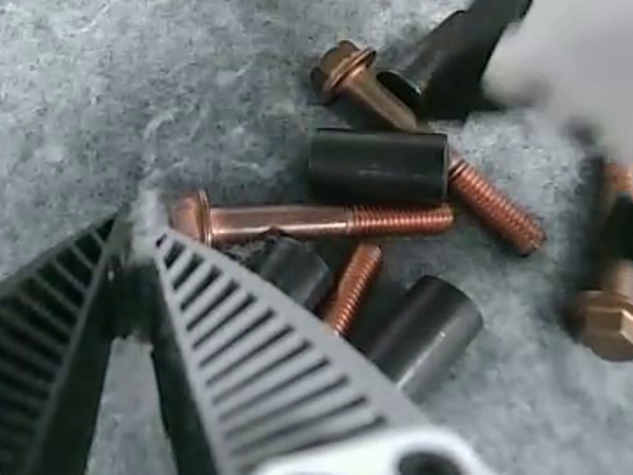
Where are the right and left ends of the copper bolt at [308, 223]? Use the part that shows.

[453, 218] and [170, 227]

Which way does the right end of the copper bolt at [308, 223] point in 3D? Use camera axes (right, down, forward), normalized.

[0.97, -0.05, 0.26]

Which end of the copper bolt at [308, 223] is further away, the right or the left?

The right end

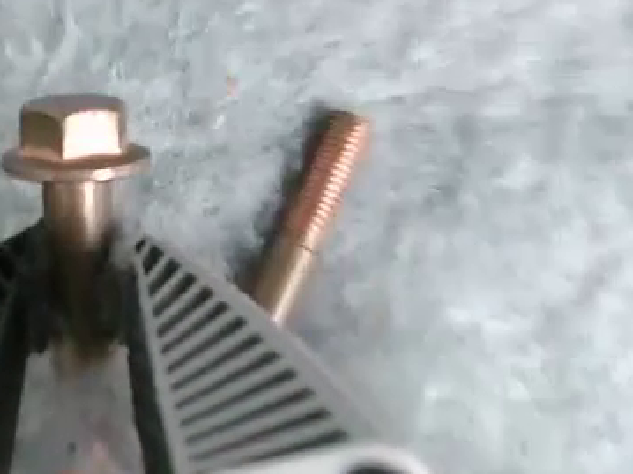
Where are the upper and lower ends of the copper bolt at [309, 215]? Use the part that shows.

[357, 115] and [262, 315]

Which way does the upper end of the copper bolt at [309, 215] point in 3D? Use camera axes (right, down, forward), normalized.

[0.43, -0.90, 0.03]

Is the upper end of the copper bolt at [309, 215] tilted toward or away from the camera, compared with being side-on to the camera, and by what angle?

Away from the camera by 3 deg

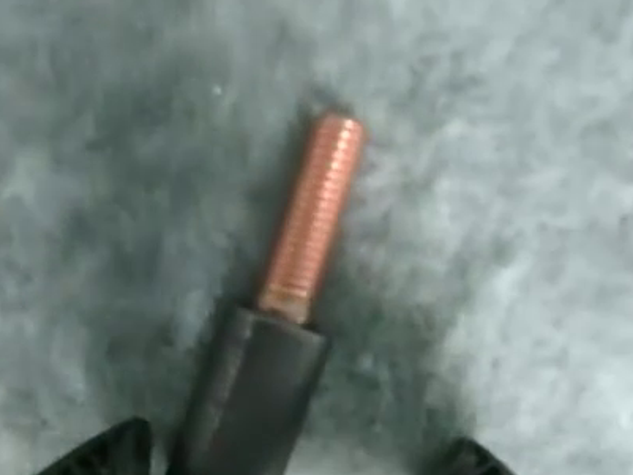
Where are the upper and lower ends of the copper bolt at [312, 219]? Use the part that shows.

[346, 116] and [280, 317]

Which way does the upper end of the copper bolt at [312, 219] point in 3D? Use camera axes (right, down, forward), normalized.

[0.30, -0.95, -0.01]

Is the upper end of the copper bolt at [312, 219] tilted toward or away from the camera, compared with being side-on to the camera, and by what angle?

Away from the camera by 1 deg

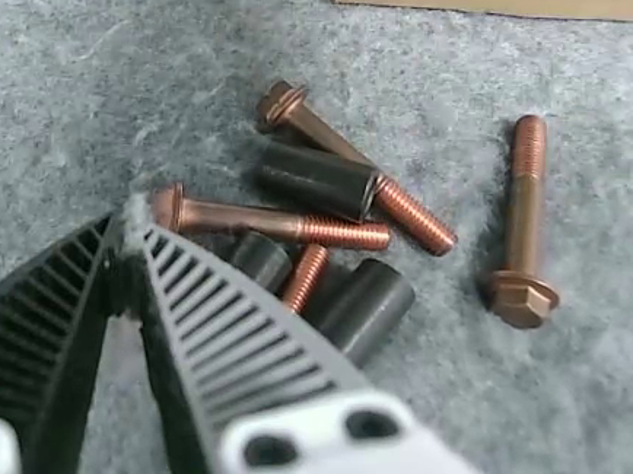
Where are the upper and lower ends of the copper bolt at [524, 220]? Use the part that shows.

[531, 115] and [518, 327]

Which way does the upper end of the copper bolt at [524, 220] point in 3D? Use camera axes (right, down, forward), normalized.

[0.25, -0.81, 0.53]

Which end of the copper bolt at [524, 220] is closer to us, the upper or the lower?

The lower end

